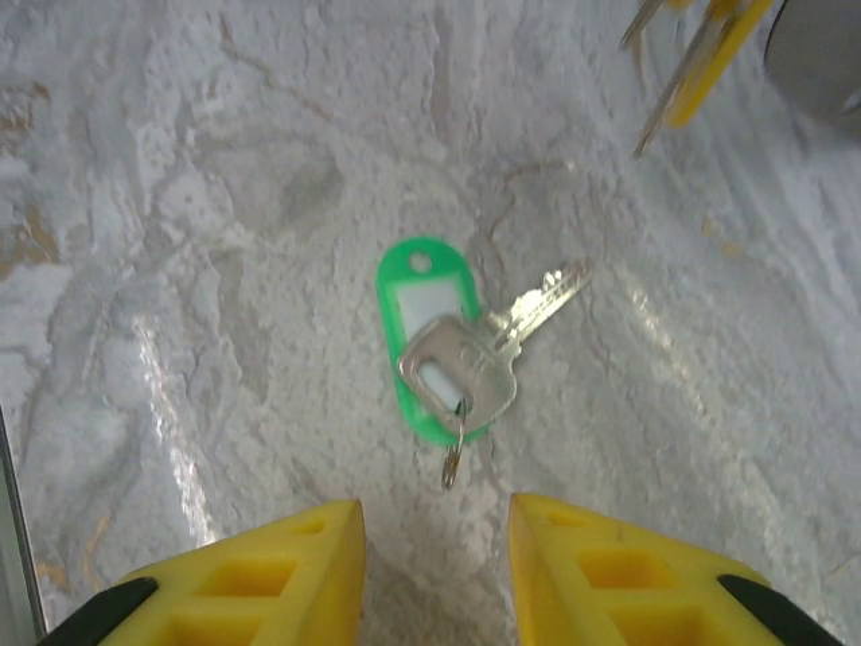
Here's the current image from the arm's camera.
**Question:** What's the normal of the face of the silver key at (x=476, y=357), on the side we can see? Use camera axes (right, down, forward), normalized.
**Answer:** x=0.07, y=-0.30, z=-0.95

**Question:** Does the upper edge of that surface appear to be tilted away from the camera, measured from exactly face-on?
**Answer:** yep

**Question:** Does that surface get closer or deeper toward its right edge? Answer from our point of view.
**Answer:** deeper

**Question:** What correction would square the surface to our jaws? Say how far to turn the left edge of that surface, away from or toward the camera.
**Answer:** turn it 5 degrees away from the camera

